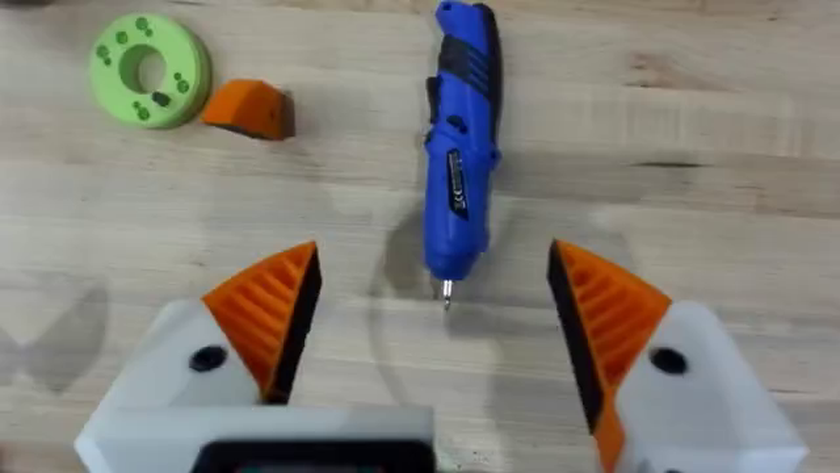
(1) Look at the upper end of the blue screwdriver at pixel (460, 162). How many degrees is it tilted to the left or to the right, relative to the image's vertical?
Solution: 5° right
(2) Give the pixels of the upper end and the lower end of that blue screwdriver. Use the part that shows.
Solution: (474, 1) and (448, 309)
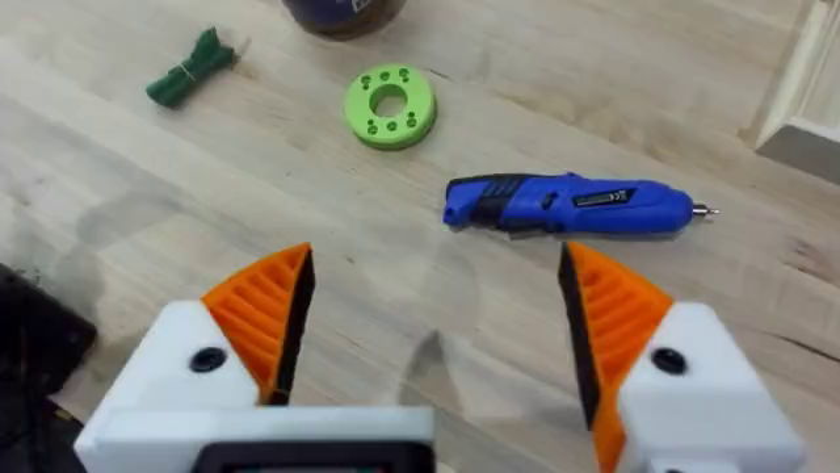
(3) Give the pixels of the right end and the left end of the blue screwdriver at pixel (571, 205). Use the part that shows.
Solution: (718, 214) and (444, 198)
